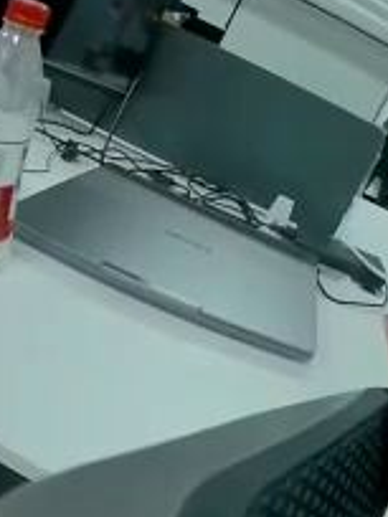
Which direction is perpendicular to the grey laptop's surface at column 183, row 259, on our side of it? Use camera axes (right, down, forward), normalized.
(0.31, -0.80, -0.51)
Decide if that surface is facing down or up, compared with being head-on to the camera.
up
